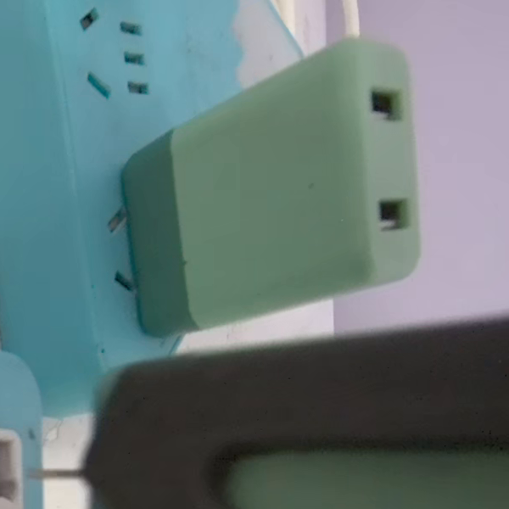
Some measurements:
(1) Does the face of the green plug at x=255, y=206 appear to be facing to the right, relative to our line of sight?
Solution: no
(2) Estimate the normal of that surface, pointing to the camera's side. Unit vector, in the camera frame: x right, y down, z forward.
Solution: [-0.45, 0.00, -0.89]
